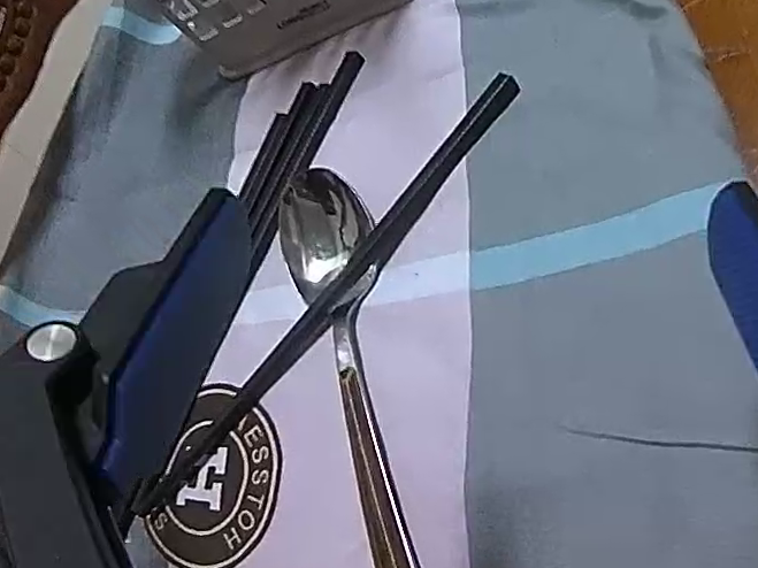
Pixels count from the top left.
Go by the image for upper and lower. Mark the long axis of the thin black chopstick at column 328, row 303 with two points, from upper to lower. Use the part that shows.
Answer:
column 512, row 77 and column 143, row 518
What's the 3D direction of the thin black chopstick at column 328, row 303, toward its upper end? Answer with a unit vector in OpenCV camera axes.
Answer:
(0.63, -0.77, -0.10)
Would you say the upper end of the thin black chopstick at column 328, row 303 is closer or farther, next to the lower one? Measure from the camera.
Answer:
Closer
